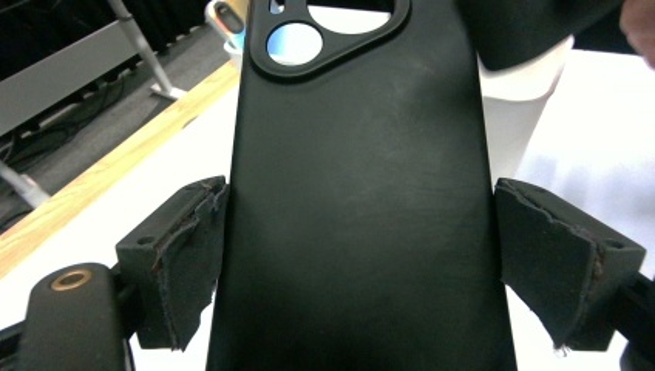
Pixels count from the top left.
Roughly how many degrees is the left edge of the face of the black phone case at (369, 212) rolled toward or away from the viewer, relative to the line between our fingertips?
2 deg toward the viewer.
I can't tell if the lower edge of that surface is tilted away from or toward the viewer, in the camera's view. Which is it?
Toward the viewer.
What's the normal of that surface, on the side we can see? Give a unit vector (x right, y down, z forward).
(0.04, -0.28, -0.96)
